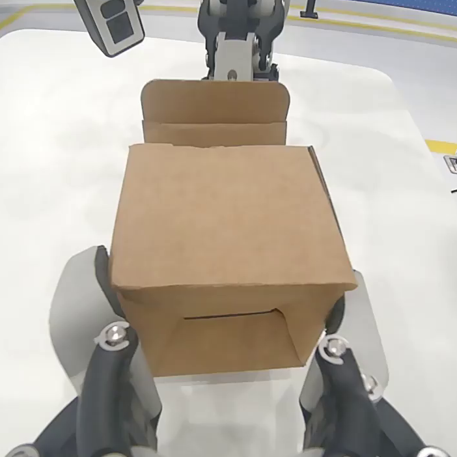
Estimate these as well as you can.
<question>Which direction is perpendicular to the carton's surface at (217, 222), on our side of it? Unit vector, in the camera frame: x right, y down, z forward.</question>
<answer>x=0.04, y=-0.67, z=-0.74</answer>
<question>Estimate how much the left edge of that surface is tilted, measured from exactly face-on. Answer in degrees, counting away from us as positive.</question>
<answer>-1</answer>
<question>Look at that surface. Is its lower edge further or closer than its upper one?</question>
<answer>Closer.</answer>
